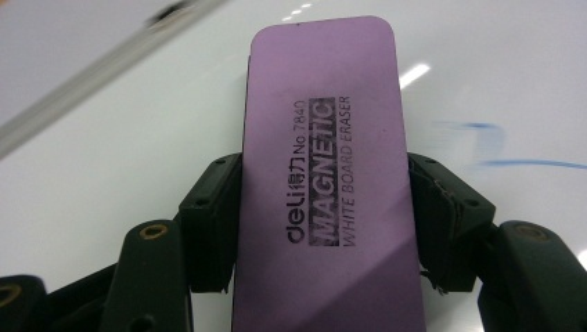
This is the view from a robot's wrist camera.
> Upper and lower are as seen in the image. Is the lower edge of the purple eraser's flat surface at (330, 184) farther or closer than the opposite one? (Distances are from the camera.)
Closer.
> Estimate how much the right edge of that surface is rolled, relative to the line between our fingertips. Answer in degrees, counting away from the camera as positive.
-6
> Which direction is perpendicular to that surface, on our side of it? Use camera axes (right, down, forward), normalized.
x=-0.11, y=-0.25, z=-0.96
